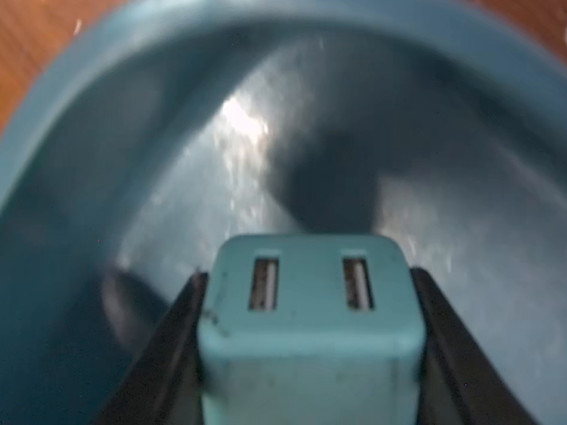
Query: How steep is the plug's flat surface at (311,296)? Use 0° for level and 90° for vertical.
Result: 80°
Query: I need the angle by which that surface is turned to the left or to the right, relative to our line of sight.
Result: 3° right
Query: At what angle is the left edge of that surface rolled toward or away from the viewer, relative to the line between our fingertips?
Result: 1° toward
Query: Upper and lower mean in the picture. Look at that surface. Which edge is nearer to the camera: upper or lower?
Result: lower
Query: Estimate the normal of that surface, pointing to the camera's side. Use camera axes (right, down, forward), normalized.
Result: [0.01, -0.72, -0.69]
